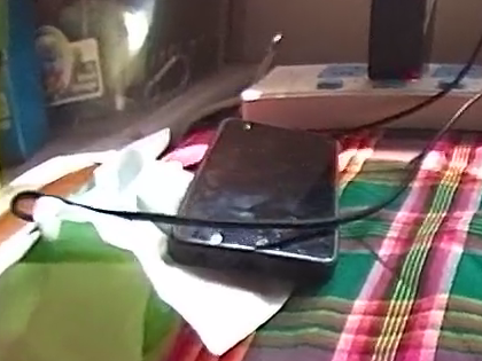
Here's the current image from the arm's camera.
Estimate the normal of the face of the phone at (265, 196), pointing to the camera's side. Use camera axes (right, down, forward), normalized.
(0.19, -0.90, -0.38)
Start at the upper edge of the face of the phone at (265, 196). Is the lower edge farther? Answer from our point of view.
nope
